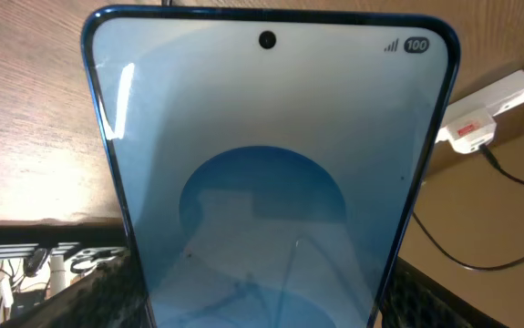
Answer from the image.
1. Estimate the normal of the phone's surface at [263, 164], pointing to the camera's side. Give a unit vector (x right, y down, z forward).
(-0.05, 0.46, -0.89)
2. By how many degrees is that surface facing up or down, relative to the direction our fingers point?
1 degree down
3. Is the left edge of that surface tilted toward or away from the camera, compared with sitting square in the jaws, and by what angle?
2 degrees away
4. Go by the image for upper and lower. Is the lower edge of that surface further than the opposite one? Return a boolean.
true
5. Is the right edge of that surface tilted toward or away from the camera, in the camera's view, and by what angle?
3 degrees toward
